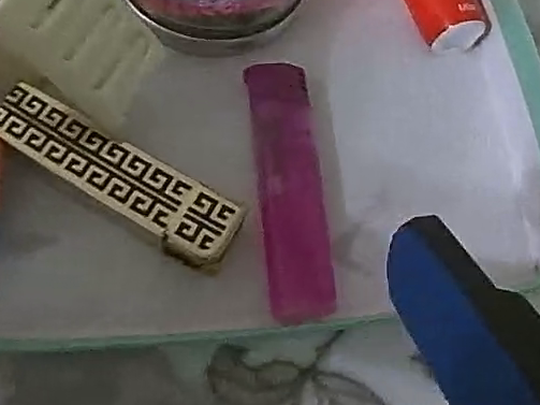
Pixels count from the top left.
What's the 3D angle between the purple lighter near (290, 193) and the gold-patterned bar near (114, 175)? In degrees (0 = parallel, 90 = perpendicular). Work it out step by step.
Ends: lower (303, 324); upper (273, 62)
Axis, upper to lower (right, down, forward): x=0.11, y=0.95, z=-0.31
Other ends: right (230, 247); left (0, 99)
Other axis, left to right: x=0.86, y=0.51, z=0.03
Result: 55°
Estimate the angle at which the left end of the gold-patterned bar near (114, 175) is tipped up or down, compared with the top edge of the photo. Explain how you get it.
Ends: left (0, 99); right (230, 247)
Result: 33° up
